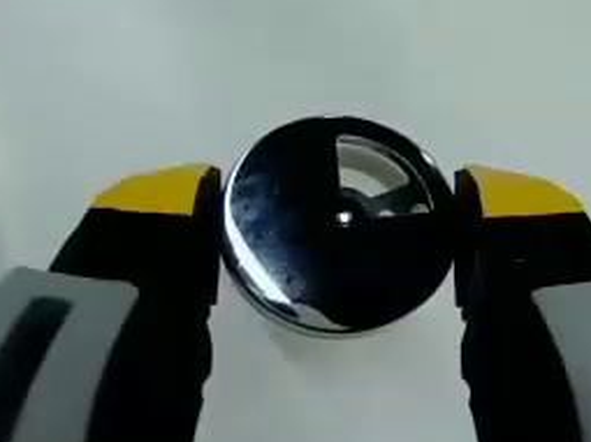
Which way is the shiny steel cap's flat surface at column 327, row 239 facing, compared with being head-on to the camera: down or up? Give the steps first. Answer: Normal (right, down, forward): [0.04, -0.37, -0.93]
Result: Up.
